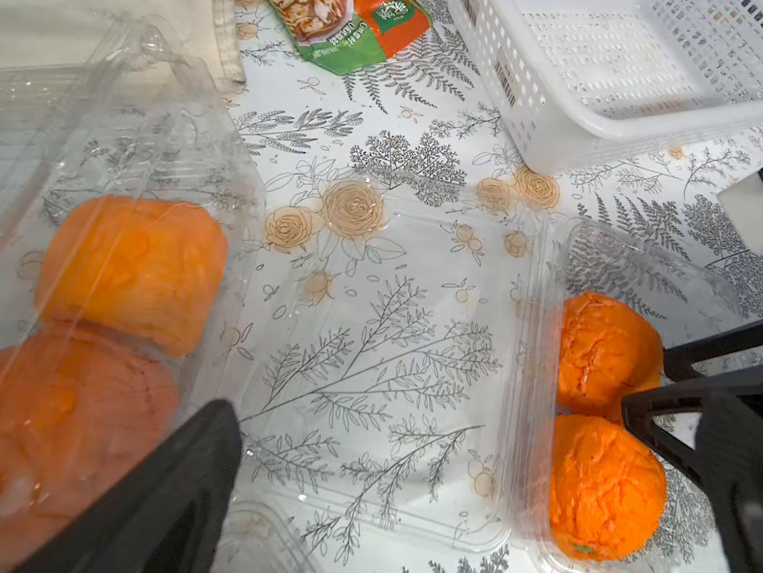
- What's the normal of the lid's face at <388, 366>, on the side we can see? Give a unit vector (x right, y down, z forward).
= (0.20, -0.37, -0.91)
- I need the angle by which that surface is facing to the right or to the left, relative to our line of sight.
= Right by 12 degrees
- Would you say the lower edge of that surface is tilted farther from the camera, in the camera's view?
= No
